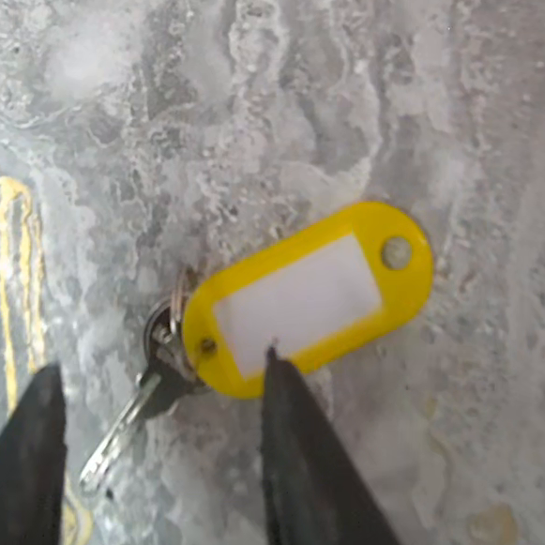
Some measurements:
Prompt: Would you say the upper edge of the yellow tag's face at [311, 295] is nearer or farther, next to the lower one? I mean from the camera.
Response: Nearer.

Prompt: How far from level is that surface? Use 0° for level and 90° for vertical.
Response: 1 degree.

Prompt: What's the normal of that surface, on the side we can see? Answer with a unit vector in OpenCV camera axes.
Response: [0.06, 0.23, -0.97]

